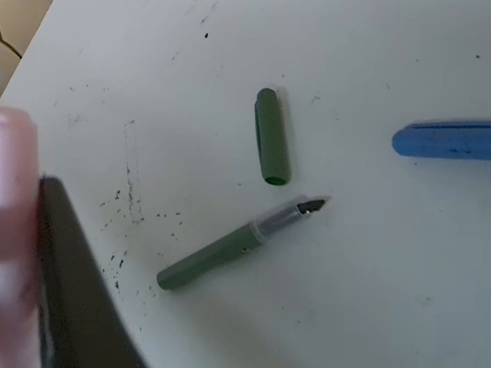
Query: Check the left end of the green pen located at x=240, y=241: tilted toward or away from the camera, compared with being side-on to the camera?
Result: Away
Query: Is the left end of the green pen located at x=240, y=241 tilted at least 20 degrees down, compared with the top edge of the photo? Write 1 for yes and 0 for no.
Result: 1
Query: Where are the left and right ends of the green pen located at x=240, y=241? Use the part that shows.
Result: x=159, y=286 and x=325, y=193
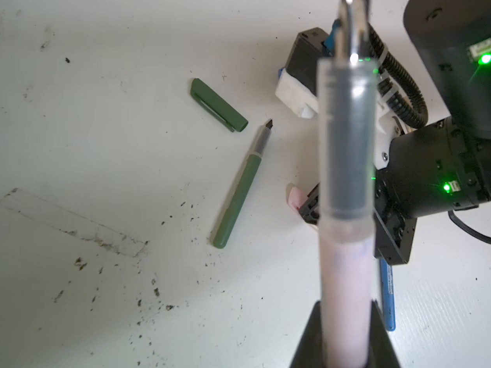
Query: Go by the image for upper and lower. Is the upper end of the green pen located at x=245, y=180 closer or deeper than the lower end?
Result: Deeper
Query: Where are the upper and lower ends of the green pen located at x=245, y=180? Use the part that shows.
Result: x=270, y=119 and x=217, y=248
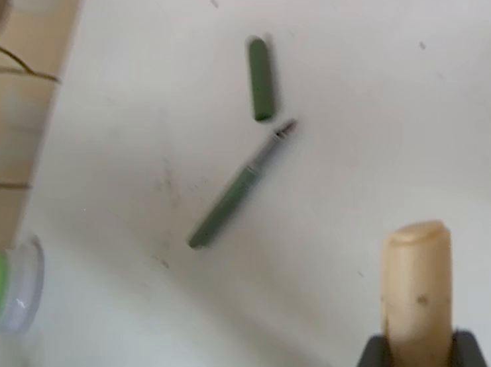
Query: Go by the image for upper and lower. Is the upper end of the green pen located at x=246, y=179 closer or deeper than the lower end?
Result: Closer
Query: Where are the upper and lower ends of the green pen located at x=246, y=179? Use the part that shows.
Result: x=292, y=118 and x=194, y=249
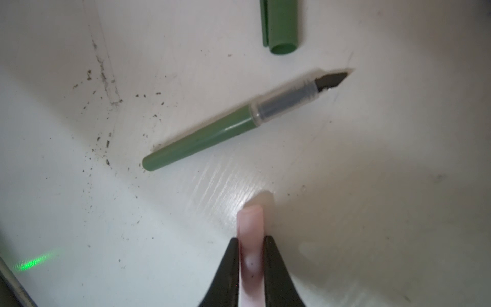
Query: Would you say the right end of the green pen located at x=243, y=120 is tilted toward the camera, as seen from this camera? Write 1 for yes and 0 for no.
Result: 1
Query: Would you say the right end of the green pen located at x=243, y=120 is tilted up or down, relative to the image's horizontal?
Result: Up
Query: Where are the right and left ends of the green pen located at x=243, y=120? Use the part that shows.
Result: x=347, y=72 and x=143, y=166
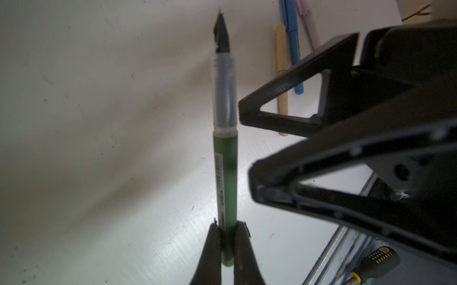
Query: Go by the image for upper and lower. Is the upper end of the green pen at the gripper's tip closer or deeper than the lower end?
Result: Closer
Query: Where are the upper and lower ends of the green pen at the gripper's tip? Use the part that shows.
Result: x=224, y=10 and x=227, y=266
